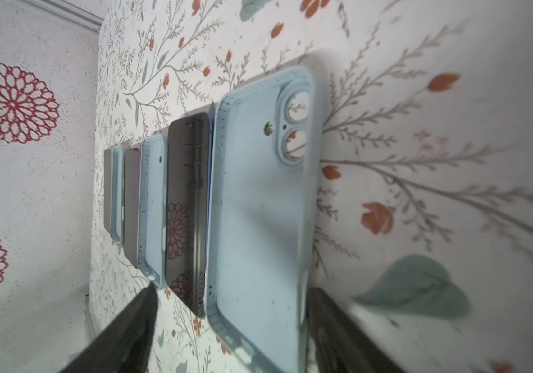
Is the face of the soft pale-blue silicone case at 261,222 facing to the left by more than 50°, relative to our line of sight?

Nope

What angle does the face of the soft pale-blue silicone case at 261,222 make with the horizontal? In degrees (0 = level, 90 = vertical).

0°

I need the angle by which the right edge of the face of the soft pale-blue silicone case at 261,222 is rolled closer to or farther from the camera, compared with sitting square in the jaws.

48° closer

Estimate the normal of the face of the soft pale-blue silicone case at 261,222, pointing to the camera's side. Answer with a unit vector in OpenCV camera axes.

x=-0.63, y=-0.01, z=-0.78

